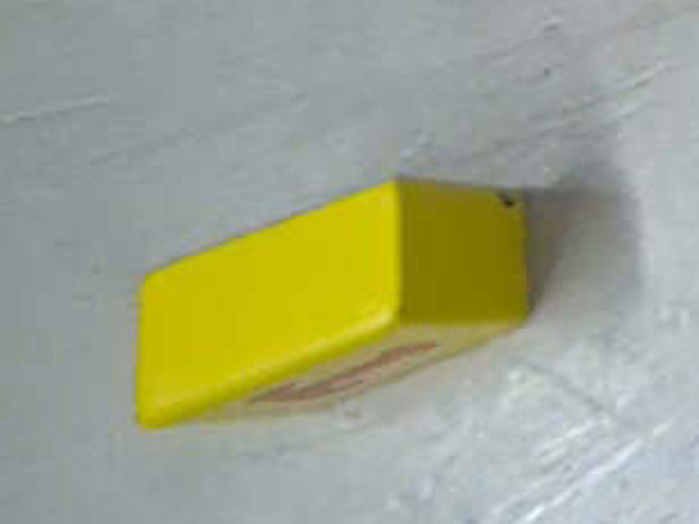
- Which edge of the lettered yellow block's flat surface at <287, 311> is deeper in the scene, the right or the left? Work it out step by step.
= Normal (right, down, forward): (-0.52, -0.09, -0.85)
Result: The left edge
